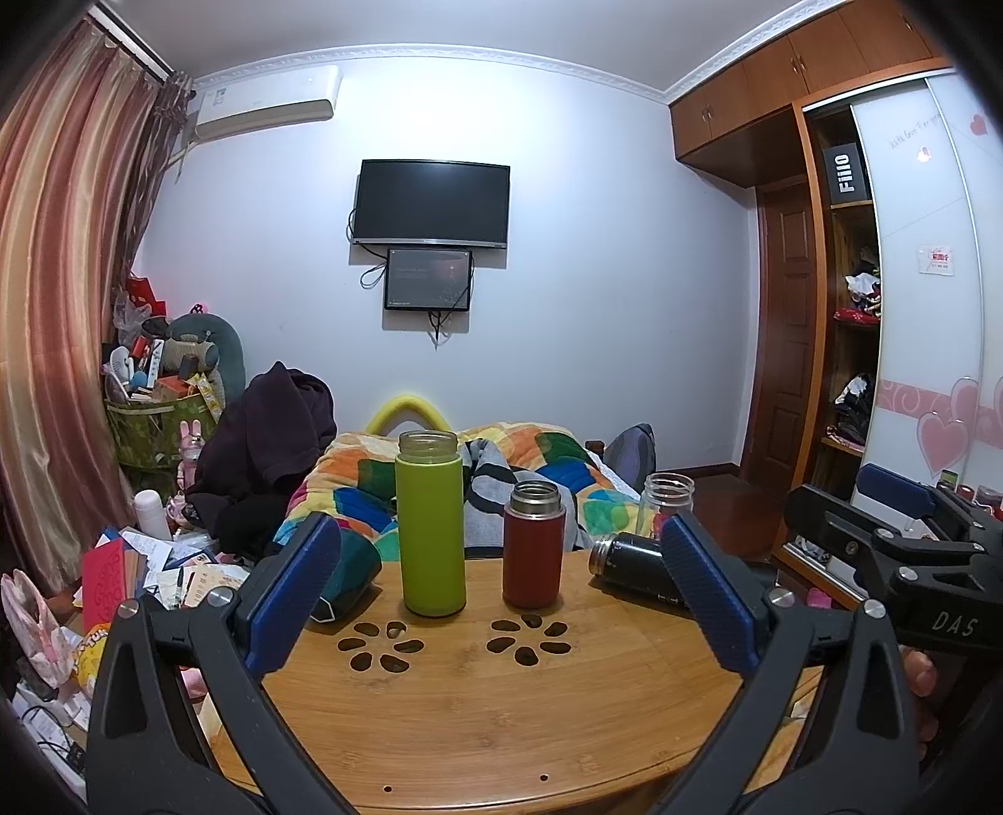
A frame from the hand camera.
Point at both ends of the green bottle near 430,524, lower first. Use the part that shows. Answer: 434,617 and 430,430
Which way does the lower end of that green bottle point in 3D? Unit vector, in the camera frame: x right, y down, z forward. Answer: [-0.04, 0.99, 0.12]
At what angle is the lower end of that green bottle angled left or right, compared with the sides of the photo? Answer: 1° right
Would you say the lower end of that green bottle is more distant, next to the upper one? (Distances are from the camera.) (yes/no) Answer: yes
